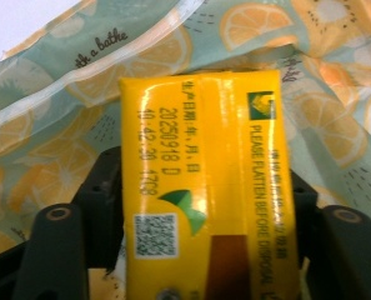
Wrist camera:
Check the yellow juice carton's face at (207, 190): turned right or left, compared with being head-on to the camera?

Right

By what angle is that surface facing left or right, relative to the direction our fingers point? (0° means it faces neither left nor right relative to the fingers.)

0°

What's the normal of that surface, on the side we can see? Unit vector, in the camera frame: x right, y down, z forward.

x=0.09, y=-0.11, z=-0.99

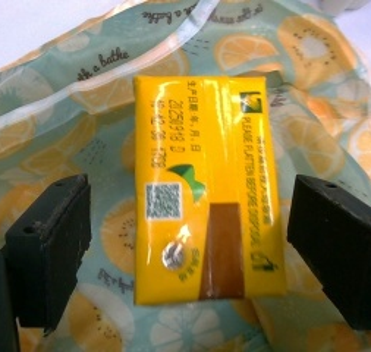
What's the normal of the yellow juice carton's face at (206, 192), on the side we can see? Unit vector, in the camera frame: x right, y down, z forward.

x=0.16, y=-0.17, z=-0.97

